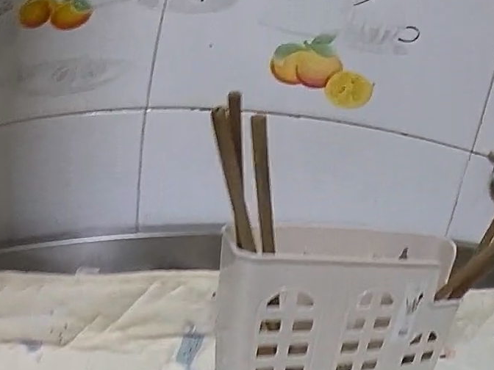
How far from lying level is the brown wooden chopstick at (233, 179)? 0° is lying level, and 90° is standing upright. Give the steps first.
Ends: upper (218, 106); lower (249, 253)
Axis, lower to upper (right, down, forward): (-0.17, -0.84, -0.51)
Up: (0.11, -0.97, -0.20)
Result: 64 deg
